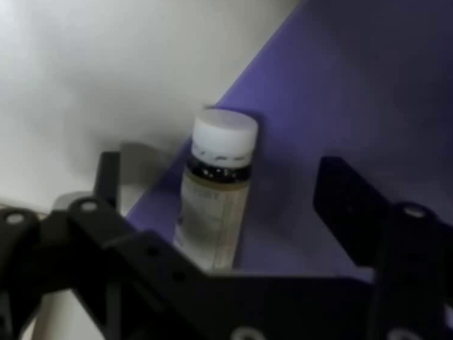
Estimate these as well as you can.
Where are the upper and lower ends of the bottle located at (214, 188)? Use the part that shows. (227, 110) and (201, 269)
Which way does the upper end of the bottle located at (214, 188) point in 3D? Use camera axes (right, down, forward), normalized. (0.17, -0.92, -0.35)
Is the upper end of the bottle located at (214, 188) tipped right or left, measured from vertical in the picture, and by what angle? Right by 9°
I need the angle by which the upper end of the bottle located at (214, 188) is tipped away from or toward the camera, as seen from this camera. Toward the camera by 24°
